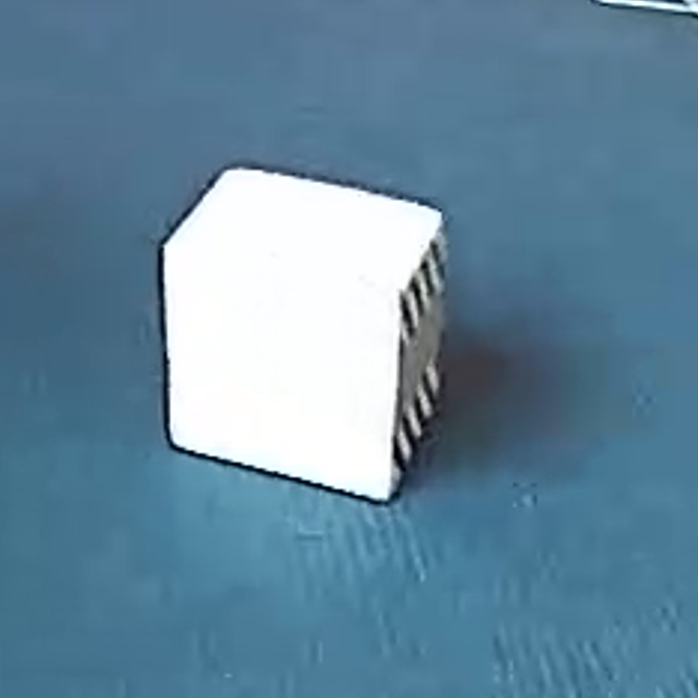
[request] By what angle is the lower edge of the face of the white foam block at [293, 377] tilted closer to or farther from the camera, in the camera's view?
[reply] Farther from the camera by 24°
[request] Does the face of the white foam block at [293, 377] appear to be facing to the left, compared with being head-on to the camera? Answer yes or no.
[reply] Yes
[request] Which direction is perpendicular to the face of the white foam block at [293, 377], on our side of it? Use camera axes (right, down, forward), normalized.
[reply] (-0.24, 0.37, -0.90)
